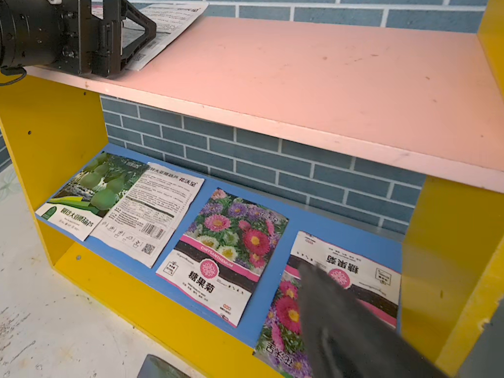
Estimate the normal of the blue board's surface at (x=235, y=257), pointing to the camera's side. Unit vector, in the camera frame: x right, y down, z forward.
x=0.09, y=-0.72, z=-0.69
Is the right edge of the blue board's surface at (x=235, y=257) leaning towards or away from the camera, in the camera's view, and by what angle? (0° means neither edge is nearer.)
away from the camera by 5 deg
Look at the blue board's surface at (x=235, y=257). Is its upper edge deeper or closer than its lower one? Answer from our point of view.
deeper
